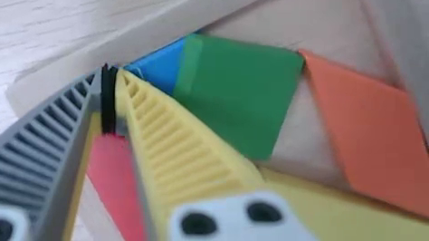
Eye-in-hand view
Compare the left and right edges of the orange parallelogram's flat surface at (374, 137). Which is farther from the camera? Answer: right
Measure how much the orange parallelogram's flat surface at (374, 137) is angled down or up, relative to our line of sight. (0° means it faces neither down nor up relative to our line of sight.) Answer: down by 29 degrees
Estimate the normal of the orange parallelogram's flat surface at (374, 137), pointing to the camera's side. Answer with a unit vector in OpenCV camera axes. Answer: [0.18, 0.42, -0.89]
